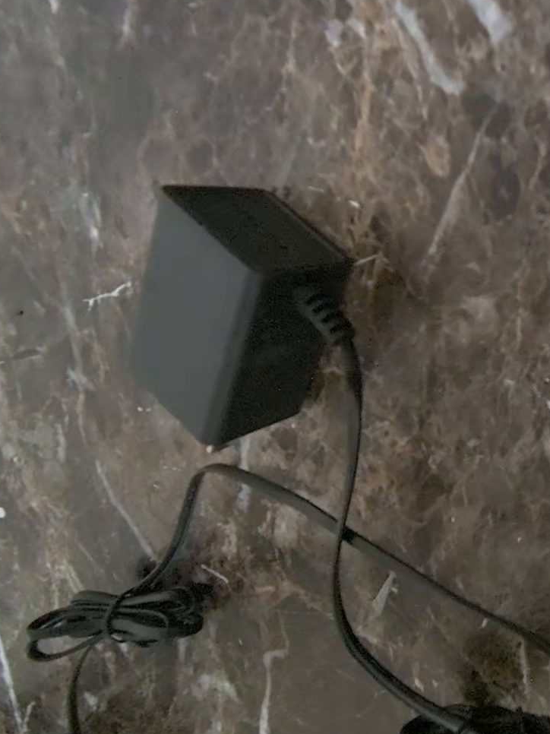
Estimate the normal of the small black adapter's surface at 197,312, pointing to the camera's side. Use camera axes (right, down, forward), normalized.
(-0.75, 0.27, -0.60)
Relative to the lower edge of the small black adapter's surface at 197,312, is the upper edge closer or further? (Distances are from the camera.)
closer
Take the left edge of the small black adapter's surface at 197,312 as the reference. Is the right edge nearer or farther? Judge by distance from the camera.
nearer
